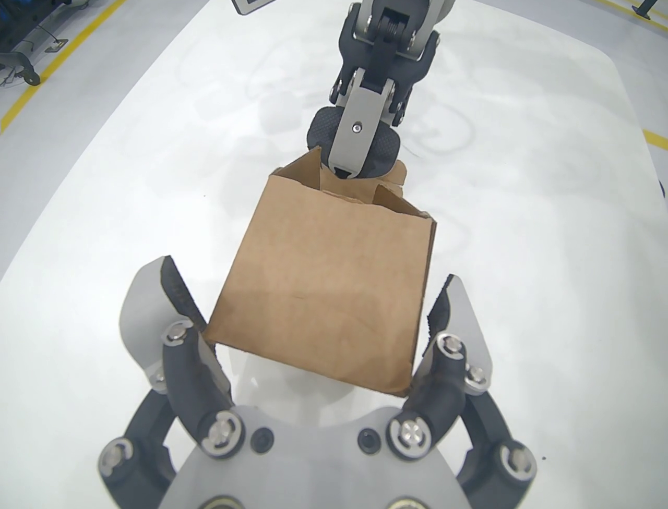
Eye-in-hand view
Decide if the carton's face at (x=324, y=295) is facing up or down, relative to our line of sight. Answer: Up
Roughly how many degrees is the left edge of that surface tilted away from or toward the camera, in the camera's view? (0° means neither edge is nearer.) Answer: Toward by 4°
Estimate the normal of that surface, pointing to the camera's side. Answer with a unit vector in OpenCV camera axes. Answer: (0.11, -0.30, -0.95)
